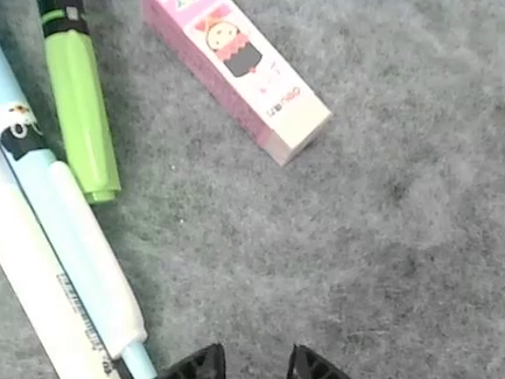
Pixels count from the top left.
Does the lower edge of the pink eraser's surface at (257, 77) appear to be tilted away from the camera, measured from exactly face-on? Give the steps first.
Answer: Normal (right, down, forward): [0.14, -0.25, -0.96]
Result: No.
